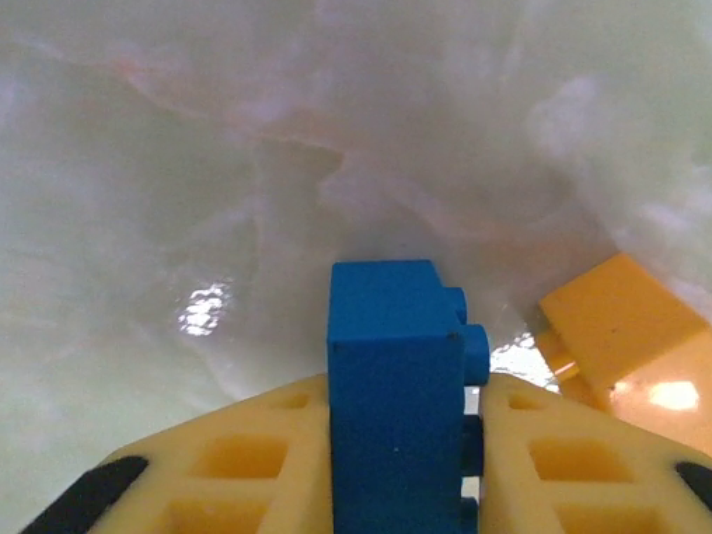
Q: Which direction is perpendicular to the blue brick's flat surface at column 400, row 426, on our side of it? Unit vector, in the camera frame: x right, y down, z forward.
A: (-0.05, 0.26, -0.97)
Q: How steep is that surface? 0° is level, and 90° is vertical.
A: 5°
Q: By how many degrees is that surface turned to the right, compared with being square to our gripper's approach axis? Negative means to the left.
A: 3
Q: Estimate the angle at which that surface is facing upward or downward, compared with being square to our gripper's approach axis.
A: upward by 22°
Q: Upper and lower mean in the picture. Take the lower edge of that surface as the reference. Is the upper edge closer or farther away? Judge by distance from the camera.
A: closer
